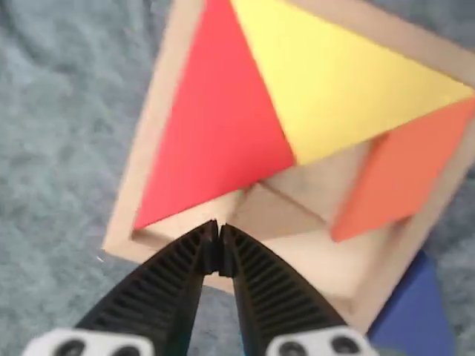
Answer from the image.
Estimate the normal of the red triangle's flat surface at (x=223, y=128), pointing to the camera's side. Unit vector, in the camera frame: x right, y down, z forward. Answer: [-0.01, 0.32, -0.95]
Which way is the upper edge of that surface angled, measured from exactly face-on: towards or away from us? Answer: Towards.
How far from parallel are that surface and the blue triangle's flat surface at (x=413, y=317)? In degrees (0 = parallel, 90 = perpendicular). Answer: 1°.
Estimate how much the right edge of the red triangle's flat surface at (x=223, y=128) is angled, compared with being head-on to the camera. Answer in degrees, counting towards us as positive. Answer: 3
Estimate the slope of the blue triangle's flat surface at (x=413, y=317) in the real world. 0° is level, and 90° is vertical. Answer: 1°.
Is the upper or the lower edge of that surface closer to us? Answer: Upper.
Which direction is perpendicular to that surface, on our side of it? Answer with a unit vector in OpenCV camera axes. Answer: [-0.02, 0.33, -0.94]
